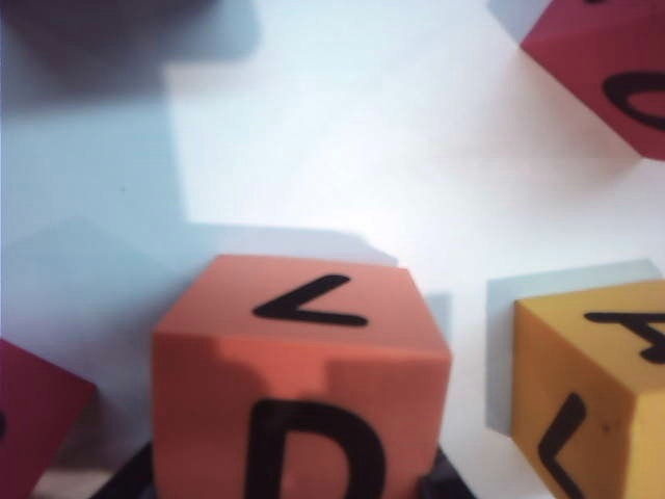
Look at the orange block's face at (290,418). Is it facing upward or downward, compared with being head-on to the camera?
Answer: down
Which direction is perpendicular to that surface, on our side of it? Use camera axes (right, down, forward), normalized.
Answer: x=0.03, y=0.27, z=-0.96
